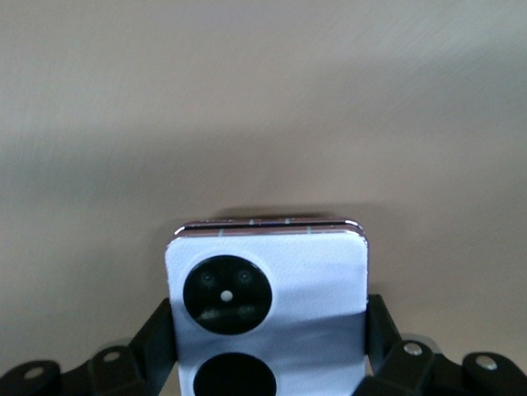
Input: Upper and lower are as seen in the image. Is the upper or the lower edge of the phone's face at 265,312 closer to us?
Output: upper
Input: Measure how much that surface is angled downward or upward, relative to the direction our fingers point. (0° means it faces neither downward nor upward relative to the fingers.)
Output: down by 4°
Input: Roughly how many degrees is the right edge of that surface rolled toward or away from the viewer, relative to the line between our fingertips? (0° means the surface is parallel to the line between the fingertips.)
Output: away by 4°
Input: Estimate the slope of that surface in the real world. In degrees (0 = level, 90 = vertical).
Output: 2°
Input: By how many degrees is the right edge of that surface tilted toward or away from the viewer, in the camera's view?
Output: 0°
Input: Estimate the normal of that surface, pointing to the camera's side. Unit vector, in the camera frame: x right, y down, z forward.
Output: x=-0.02, y=0.24, z=-0.97
